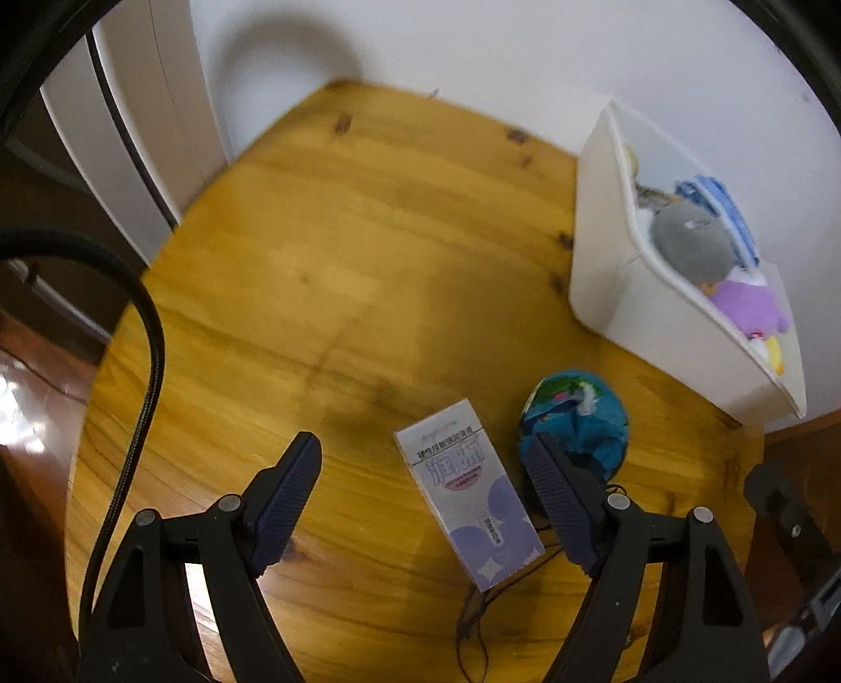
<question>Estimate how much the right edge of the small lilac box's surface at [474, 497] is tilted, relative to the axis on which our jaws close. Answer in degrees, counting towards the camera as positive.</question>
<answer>-5</answer>
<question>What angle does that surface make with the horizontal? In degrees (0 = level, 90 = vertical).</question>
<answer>3 degrees.</answer>
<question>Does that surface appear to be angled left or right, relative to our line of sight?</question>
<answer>Right.</answer>
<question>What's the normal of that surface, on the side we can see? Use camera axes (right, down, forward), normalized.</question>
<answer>[0.10, -0.34, -0.93]</answer>
